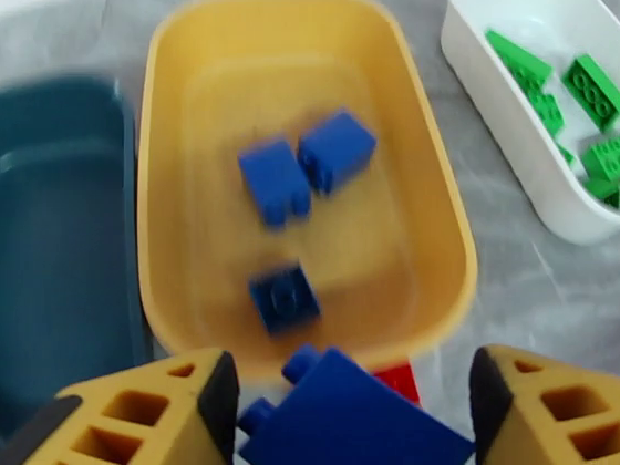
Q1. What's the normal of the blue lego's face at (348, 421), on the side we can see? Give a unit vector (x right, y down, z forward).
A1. x=-0.07, y=-0.20, z=-0.98

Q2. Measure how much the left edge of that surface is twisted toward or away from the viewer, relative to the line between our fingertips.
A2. Toward the viewer by 1°.

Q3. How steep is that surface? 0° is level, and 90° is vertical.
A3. 13°.

